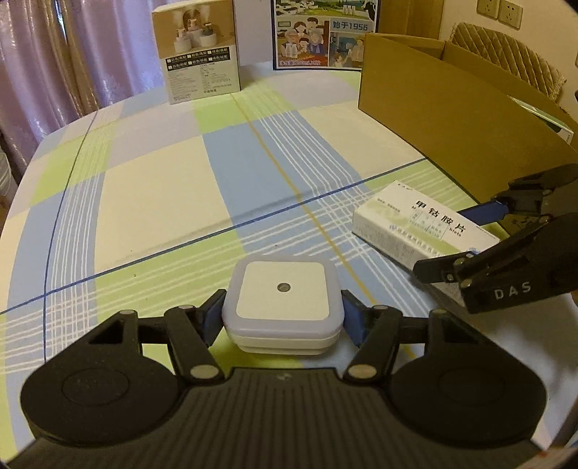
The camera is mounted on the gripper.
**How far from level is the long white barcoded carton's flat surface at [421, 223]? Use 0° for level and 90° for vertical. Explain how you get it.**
Normal (right, down, forward): [-0.13, -0.67, -0.73]
Up: [0.01, -0.61, -0.80]
Result: 10 deg

